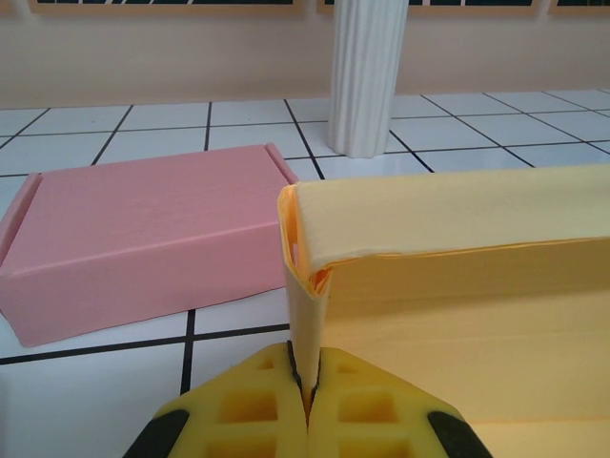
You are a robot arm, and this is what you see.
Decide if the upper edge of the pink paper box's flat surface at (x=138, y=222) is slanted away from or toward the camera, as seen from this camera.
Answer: away
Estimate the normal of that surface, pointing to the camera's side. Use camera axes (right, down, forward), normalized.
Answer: (0.02, -0.82, -0.57)
